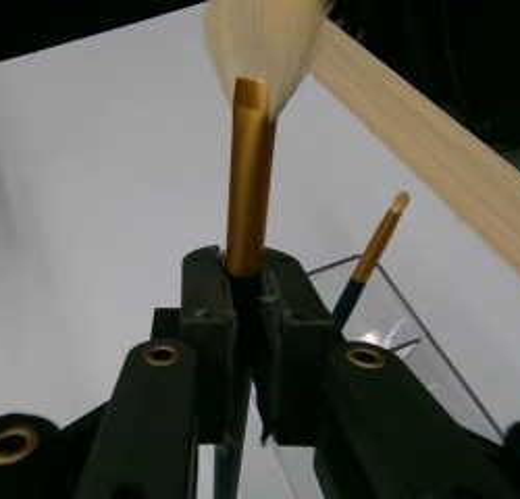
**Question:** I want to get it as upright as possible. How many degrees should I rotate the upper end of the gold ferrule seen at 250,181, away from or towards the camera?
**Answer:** turn it towards the camera by 30 degrees

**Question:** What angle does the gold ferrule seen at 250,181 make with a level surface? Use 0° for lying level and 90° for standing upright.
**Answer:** 60 degrees

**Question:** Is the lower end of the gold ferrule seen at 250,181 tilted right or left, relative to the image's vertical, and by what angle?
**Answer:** left by 4 degrees

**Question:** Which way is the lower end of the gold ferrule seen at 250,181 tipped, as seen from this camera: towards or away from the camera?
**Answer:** away

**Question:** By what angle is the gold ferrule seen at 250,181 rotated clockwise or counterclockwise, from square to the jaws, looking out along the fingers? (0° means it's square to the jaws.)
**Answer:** 0 degrees

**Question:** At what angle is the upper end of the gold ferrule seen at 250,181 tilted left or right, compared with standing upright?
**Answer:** right by 2 degrees

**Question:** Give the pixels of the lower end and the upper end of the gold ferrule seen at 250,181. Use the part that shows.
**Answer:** 243,276 and 257,79

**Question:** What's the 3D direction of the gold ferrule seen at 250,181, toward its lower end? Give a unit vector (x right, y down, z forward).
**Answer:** (-0.08, 0.91, 0.42)

